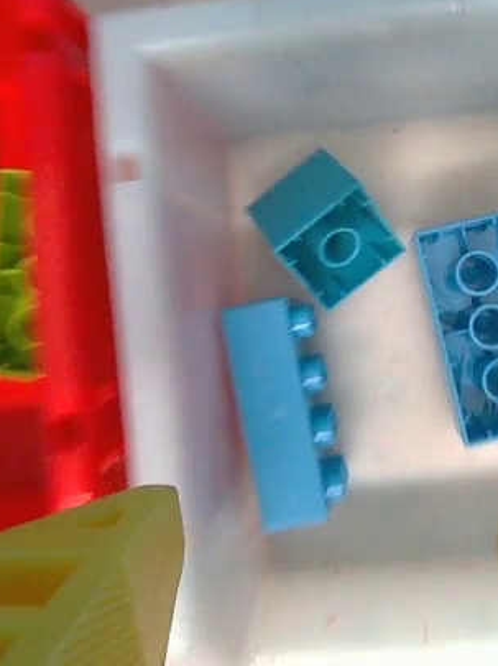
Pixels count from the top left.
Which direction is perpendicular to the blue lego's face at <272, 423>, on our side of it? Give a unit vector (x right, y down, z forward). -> [-0.22, 0.02, -0.97]
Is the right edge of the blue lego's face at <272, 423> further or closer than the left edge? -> Closer
